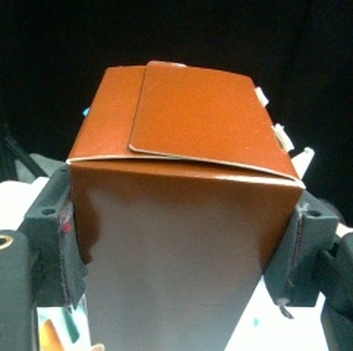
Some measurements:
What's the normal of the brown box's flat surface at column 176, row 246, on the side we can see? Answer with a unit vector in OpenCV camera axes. [0.04, 0.56, -0.83]
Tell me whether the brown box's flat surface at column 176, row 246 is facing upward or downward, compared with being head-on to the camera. Downward.
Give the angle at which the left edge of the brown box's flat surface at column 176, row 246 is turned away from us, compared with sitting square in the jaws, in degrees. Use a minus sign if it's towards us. 3
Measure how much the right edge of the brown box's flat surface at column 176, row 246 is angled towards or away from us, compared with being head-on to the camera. Away from us by 3°.
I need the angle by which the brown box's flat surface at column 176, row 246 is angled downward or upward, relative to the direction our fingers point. Downward by 16°.
